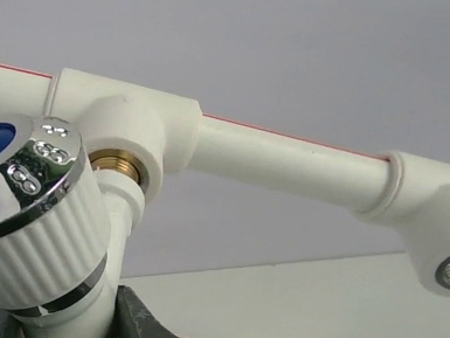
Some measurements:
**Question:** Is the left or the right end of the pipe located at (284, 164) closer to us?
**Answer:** left

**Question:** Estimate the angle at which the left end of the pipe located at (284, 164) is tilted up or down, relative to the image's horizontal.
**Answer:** 15 deg up

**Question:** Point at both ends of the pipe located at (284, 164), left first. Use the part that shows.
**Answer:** (194, 140) and (386, 191)

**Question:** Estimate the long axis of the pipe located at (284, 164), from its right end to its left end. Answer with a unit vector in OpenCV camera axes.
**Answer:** [-0.93, -0.27, -0.26]

